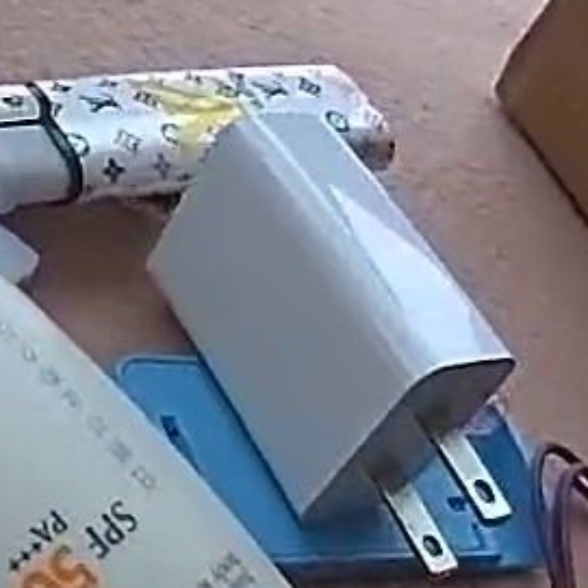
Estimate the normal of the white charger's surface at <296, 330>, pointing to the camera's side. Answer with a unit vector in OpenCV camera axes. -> (-0.69, 0.07, -0.72)
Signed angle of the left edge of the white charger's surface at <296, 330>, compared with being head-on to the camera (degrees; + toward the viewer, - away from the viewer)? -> -44
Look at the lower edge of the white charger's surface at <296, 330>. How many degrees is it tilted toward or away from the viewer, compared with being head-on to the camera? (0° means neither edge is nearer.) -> Away from the viewer by 7 deg.
